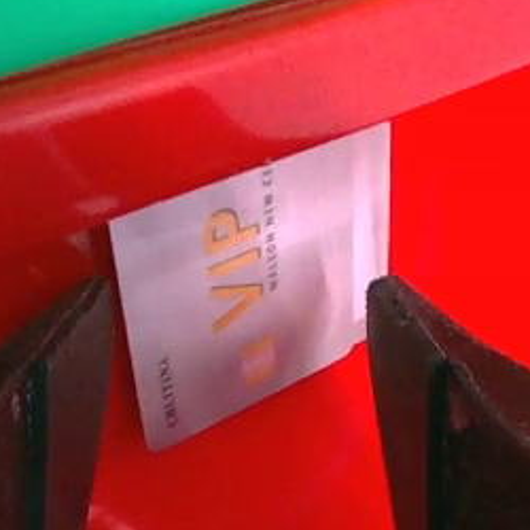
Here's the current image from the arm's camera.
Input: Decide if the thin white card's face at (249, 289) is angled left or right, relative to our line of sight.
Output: Right.
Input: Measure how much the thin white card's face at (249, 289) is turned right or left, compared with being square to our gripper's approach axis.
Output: Right by 37°.
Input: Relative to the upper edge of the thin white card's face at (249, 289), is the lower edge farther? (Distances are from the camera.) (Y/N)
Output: Y
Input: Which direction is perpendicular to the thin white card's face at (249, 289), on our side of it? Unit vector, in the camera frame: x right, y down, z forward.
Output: x=0.59, y=0.43, z=-0.68
